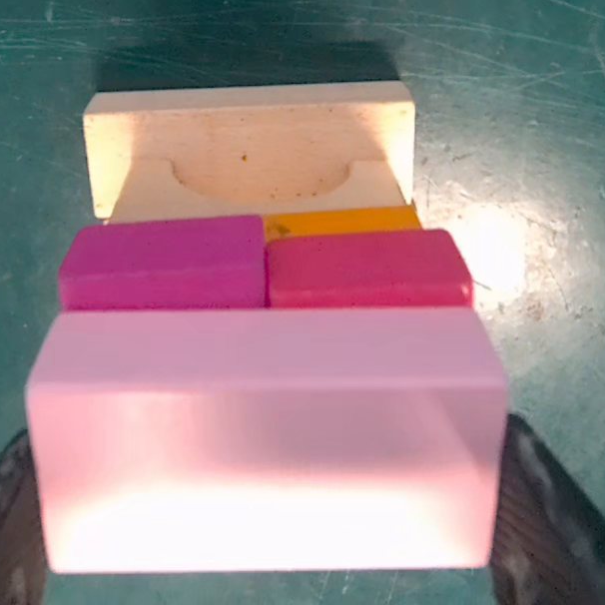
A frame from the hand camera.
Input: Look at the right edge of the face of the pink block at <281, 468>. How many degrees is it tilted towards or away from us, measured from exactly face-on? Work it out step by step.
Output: Normal (right, down, forward): x=0.05, y=0.55, z=-0.83
Result: 2° away
